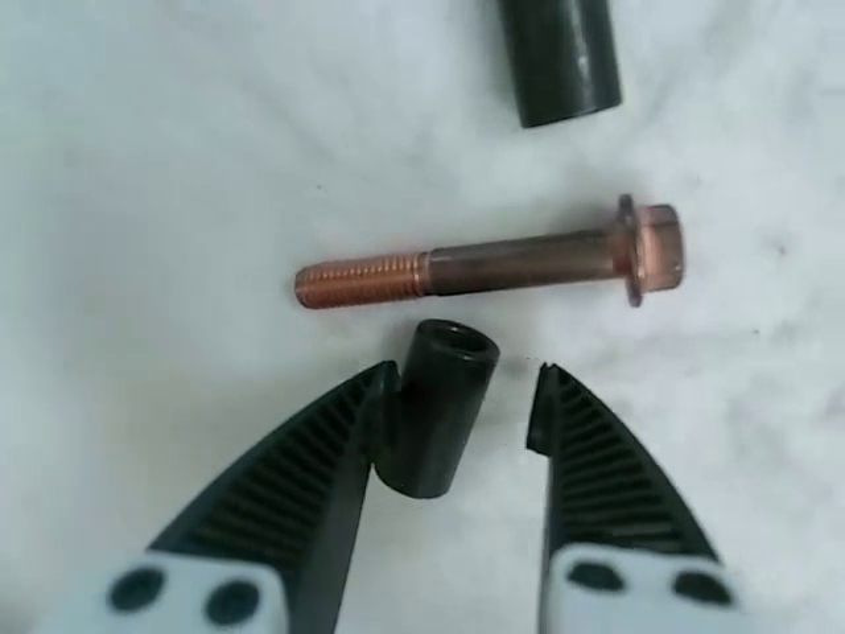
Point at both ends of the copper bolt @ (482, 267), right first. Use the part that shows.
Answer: (682, 244) and (294, 288)
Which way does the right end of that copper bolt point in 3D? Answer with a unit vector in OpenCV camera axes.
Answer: (0.95, -0.09, -0.29)
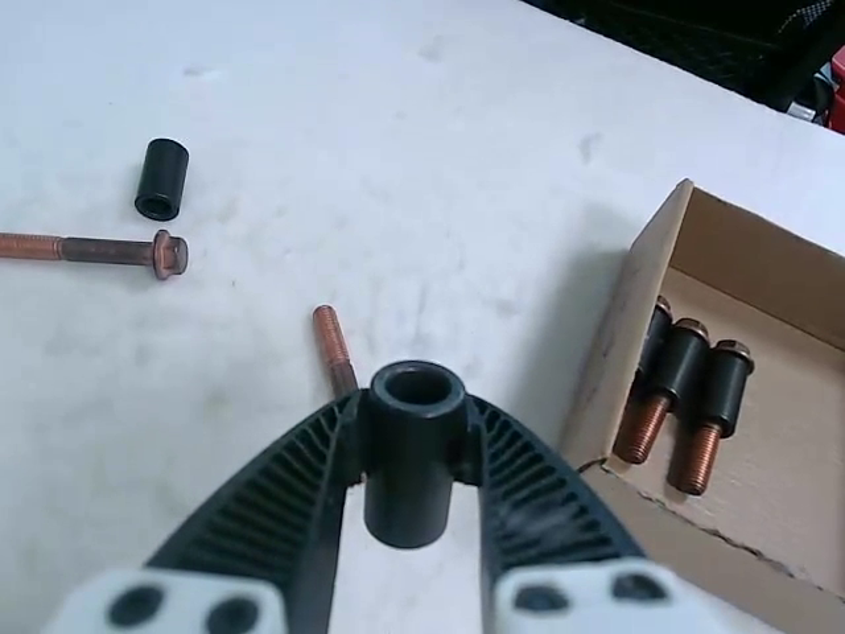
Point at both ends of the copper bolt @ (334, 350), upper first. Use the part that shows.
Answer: (319, 305) and (348, 394)
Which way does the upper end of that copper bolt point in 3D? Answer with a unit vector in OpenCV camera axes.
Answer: (-0.34, -0.80, 0.50)
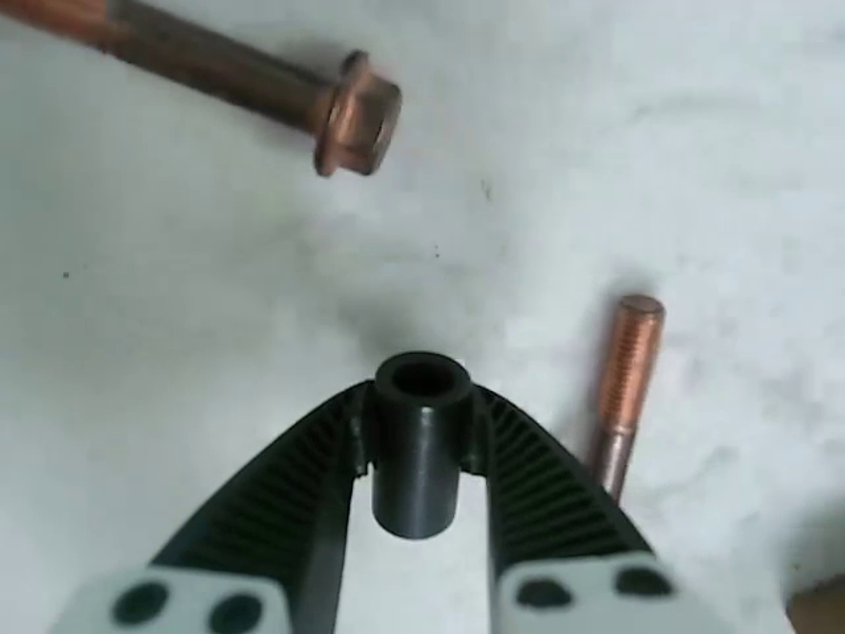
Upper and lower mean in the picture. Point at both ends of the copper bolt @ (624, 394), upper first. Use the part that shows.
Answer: (645, 296) and (602, 496)
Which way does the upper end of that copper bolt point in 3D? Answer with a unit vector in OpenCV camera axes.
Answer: (0.04, -0.90, -0.44)
